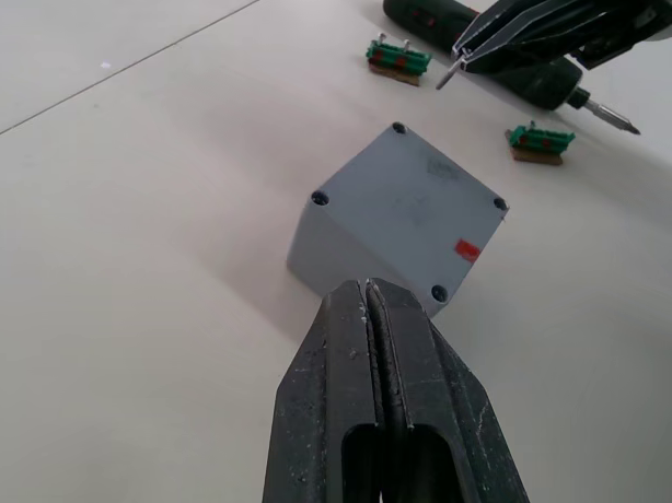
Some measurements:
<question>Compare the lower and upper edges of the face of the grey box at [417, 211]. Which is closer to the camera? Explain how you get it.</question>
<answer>Normal (right, down, forward): [0.30, -0.51, -0.81]
Result: lower</answer>
